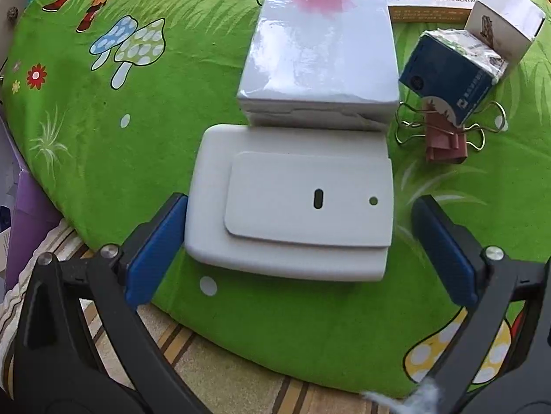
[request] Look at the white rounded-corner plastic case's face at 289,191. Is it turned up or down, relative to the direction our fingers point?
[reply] up
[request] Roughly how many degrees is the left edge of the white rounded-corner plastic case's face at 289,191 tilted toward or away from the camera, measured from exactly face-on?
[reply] 2° away
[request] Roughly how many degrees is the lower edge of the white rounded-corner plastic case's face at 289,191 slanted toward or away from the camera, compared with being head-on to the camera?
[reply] 12° toward
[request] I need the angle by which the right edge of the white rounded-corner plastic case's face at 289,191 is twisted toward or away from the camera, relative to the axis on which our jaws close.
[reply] 0°
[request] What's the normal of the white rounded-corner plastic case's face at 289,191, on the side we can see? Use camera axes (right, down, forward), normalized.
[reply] [-0.09, -0.15, -0.98]
